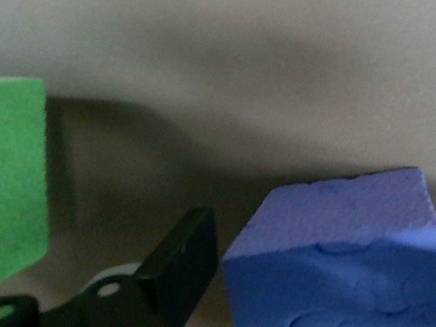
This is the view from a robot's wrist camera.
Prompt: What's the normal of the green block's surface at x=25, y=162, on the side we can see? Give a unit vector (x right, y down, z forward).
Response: (0.94, 0.02, -0.34)

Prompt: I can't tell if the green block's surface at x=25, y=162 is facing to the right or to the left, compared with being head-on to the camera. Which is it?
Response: to the right

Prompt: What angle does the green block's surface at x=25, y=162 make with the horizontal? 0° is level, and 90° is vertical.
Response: 90°

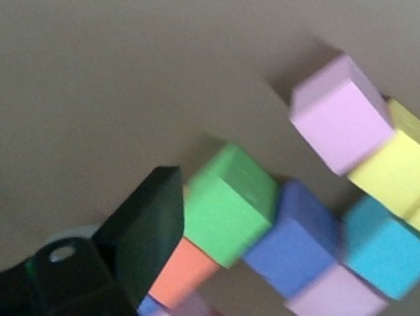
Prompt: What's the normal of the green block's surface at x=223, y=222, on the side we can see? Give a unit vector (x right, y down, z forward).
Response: (-0.17, 0.45, -0.88)

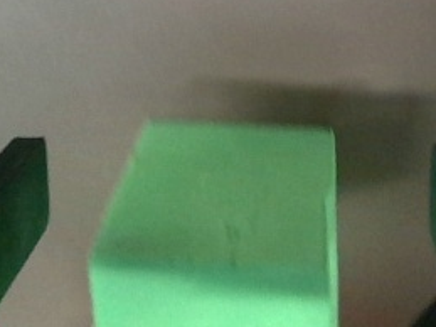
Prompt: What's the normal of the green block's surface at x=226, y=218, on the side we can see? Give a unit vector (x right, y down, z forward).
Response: (-0.02, -0.83, -0.55)

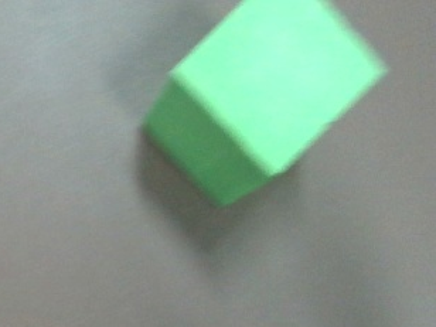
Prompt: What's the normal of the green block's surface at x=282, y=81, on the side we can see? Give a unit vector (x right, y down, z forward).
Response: (0.33, -0.26, -0.91)

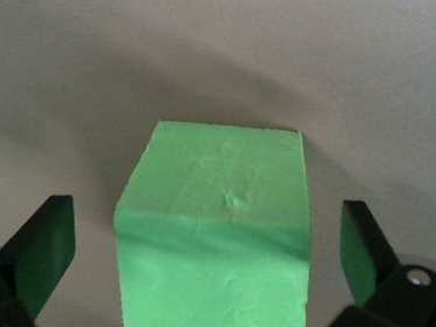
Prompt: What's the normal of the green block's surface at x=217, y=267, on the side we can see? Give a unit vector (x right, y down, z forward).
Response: (-0.11, 0.50, -0.86)

